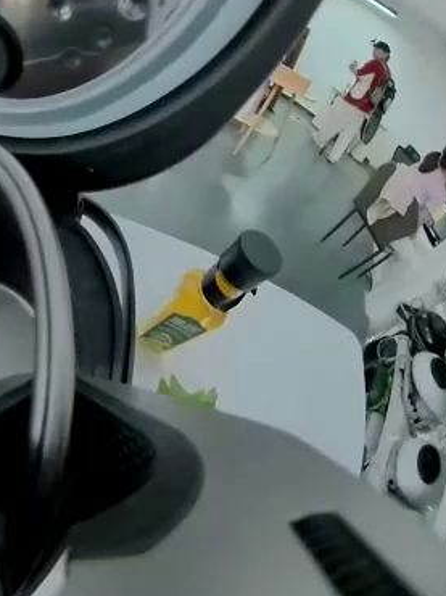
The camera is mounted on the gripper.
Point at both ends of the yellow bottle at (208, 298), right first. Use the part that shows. (270, 240) and (145, 348)
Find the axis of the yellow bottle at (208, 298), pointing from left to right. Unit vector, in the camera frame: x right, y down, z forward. (0.57, -0.47, -0.67)
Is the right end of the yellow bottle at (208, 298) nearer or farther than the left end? Nearer.
